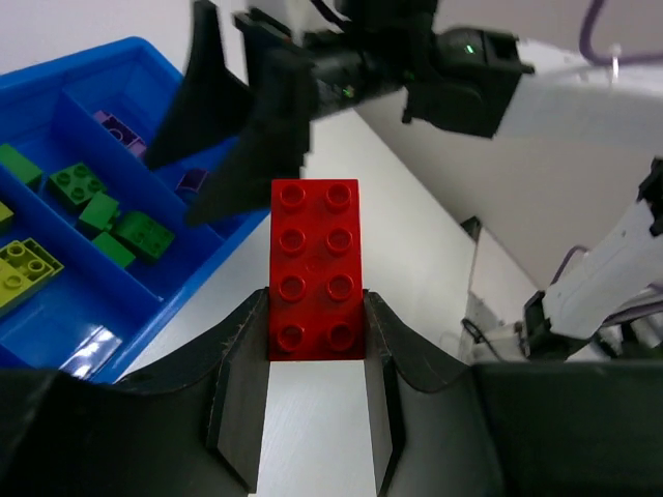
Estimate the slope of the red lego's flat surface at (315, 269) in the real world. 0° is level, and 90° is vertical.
41°
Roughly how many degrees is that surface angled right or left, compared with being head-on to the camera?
2° left
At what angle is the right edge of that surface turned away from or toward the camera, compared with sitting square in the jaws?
1° away
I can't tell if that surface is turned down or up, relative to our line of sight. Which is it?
Up
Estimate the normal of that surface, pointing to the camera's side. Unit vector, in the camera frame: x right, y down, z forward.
[0.01, -0.24, -0.97]
